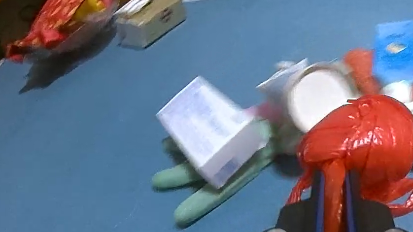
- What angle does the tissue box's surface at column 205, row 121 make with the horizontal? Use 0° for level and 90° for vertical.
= 15°
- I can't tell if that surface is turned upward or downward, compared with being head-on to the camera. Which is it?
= Upward
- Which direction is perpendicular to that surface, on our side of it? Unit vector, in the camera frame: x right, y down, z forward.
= (-0.50, -0.63, -0.59)
